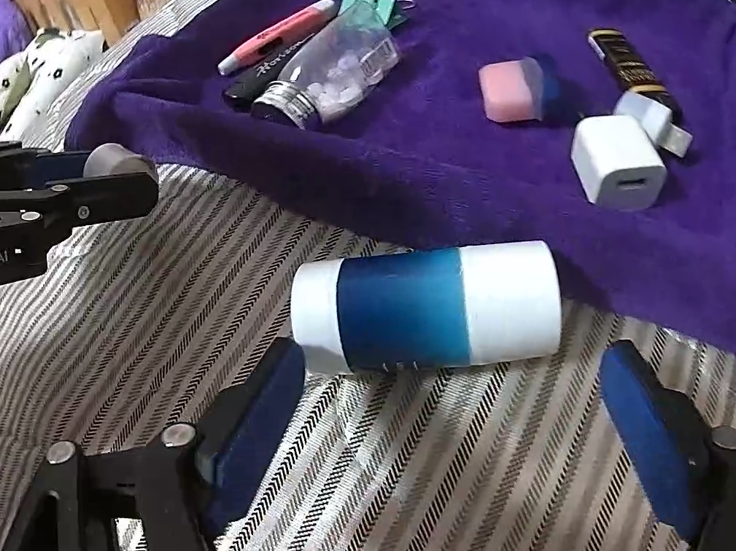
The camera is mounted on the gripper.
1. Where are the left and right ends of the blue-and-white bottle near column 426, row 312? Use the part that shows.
column 290, row 323 and column 561, row 296
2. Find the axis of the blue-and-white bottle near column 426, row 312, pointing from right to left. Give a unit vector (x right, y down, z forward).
x=-0.98, y=0.10, z=0.18
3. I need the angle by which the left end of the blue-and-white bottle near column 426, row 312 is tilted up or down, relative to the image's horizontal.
down by 6 deg
